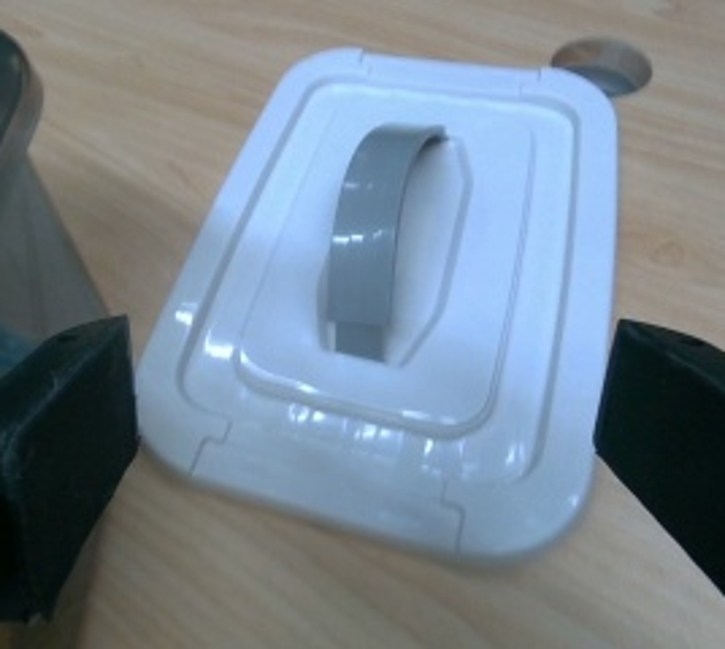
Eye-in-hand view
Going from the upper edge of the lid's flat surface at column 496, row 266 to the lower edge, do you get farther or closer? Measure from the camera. Closer
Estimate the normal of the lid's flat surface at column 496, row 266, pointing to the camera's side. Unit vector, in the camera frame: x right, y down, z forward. (-0.04, -0.50, -0.86)
